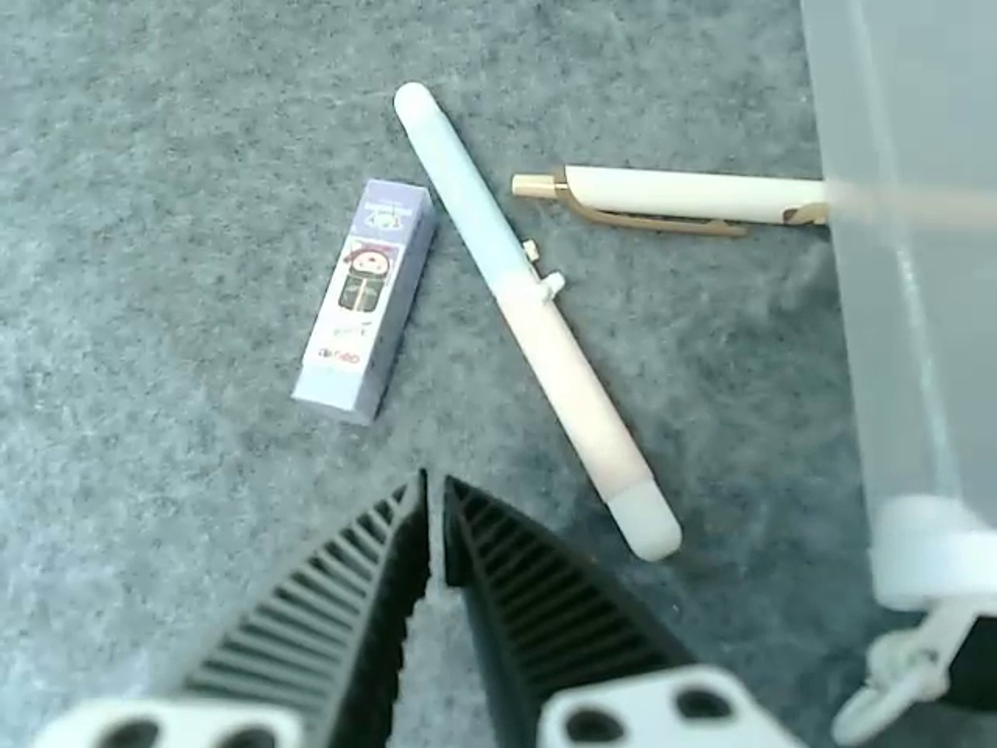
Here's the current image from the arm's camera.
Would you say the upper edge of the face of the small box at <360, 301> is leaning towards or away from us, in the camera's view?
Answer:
Away.
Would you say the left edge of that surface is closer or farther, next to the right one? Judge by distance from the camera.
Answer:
Farther.
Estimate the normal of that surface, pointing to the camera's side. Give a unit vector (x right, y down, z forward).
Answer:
[-0.17, -0.26, -0.95]
